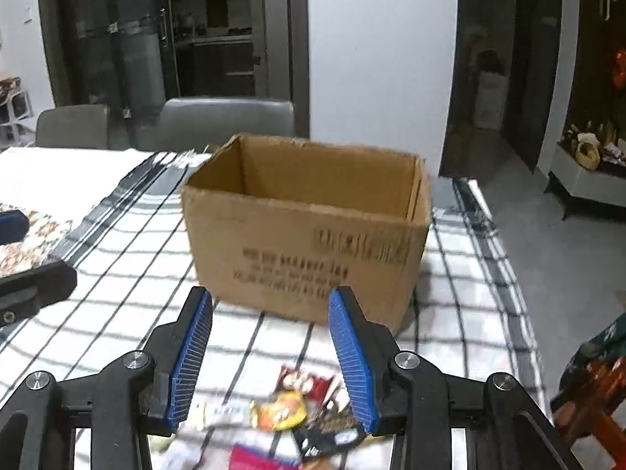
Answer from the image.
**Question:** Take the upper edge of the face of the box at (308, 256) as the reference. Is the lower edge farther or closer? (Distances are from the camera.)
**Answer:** Farther

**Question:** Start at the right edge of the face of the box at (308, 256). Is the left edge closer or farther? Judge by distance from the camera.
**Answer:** Farther

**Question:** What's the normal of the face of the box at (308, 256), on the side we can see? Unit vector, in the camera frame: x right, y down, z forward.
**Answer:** (-0.25, 0.59, -0.77)

